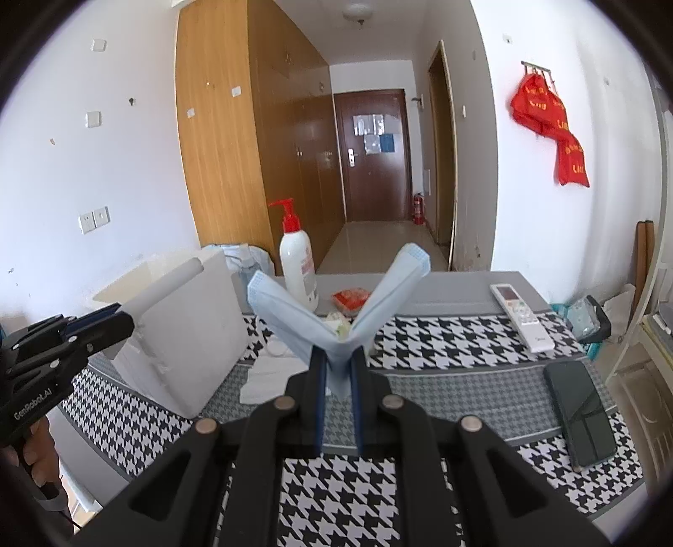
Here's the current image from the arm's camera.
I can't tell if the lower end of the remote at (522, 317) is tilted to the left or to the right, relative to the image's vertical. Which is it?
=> right
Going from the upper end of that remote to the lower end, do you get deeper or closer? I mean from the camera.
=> closer
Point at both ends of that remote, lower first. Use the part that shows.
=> (546, 356) and (495, 280)
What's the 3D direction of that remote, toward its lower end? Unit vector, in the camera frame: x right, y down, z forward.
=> (-0.15, 0.43, -0.89)
